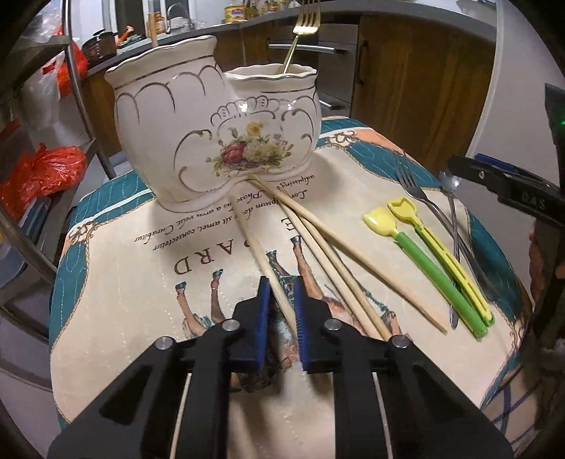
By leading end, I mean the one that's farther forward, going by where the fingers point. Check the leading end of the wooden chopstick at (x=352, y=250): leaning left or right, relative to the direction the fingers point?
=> Left.
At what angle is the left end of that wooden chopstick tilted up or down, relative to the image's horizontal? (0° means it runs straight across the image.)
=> 38 deg up.
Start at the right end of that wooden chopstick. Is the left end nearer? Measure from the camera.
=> No.
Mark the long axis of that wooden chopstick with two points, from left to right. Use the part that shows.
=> (x=250, y=174) and (x=448, y=331)
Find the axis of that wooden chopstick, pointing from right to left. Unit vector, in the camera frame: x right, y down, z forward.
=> [-0.69, -0.58, 0.44]
